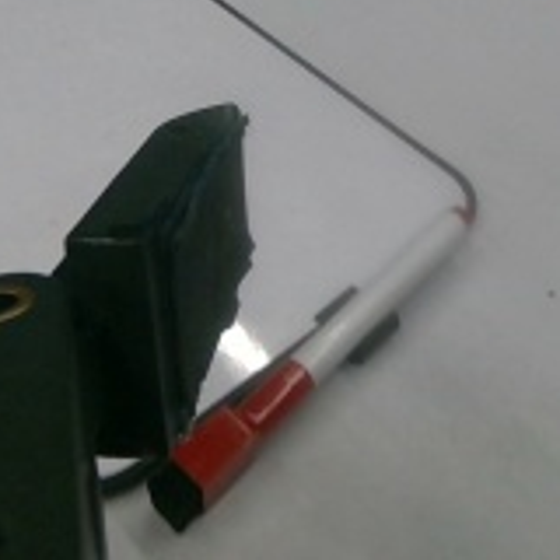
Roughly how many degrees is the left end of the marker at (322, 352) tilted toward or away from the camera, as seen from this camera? Toward by 35°
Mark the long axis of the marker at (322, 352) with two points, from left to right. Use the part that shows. (158, 511) and (467, 212)
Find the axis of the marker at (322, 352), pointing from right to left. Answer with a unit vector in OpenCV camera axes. x=-0.65, y=0.52, z=-0.56
